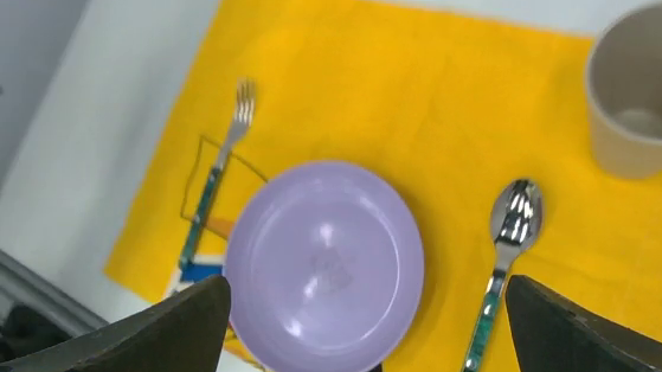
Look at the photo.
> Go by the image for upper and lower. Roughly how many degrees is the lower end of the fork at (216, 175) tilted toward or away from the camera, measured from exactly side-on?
Toward by 2 deg
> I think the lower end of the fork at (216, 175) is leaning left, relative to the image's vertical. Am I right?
Yes
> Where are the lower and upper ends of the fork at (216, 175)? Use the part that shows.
(178, 269) and (255, 82)
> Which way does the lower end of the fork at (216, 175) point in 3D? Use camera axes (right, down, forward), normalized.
(-0.37, 0.92, -0.10)
